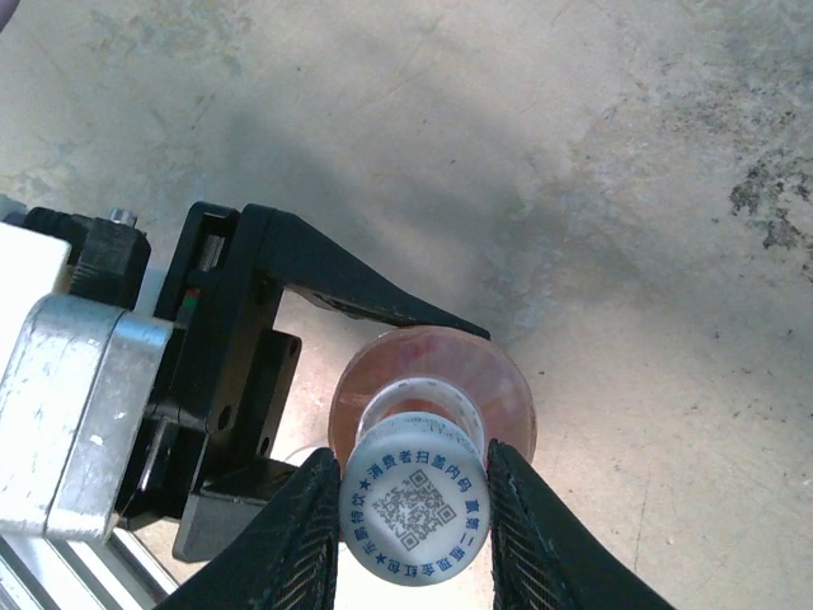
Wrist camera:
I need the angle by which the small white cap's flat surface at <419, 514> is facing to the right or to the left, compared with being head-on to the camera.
4 degrees left.
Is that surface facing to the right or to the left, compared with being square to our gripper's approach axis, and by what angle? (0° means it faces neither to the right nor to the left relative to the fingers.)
4 degrees left.
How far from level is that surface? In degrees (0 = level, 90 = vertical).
9 degrees.
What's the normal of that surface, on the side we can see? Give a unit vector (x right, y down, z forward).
[-0.08, 0.00, -1.00]
